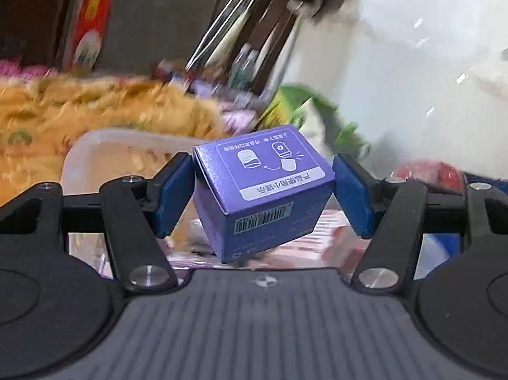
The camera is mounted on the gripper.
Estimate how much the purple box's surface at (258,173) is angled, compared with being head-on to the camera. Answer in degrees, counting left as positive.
-4

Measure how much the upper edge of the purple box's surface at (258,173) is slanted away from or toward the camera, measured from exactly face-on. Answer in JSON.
{"direction": "away", "degrees": 34}

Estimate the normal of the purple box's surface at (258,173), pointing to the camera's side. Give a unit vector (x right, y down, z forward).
x=0.05, y=-0.52, z=-0.85

